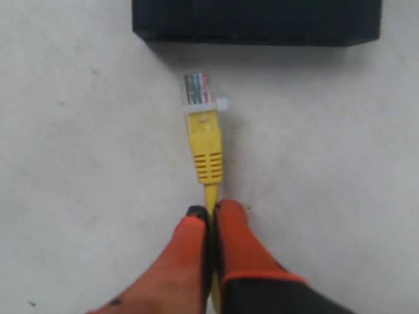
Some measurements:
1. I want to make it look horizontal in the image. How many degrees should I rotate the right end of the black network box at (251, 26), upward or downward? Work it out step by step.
Ends: right (381, 26); left (132, 25)
Result: 0°
